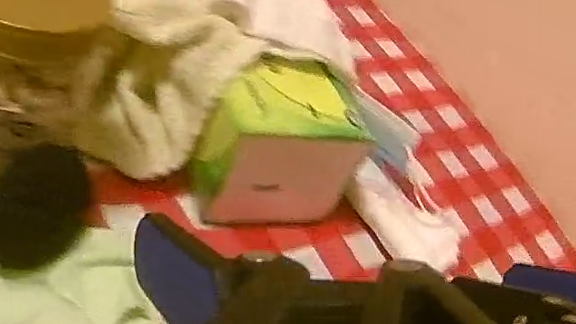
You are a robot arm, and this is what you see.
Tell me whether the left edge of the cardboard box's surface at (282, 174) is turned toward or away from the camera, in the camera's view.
toward the camera
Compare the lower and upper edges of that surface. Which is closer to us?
the upper edge
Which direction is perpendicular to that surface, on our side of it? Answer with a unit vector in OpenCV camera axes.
[0.36, 0.71, -0.61]
